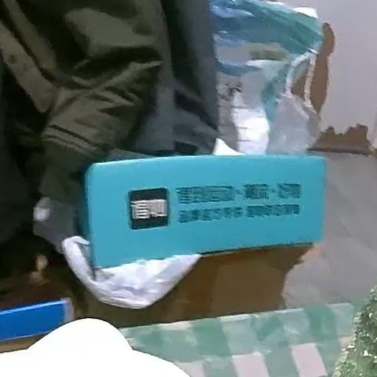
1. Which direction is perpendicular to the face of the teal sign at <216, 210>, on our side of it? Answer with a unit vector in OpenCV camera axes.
x=0.35, y=0.13, z=-0.93
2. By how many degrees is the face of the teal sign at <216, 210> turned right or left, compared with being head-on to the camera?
25 deg right
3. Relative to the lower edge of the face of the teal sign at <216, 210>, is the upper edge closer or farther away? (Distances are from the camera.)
Closer
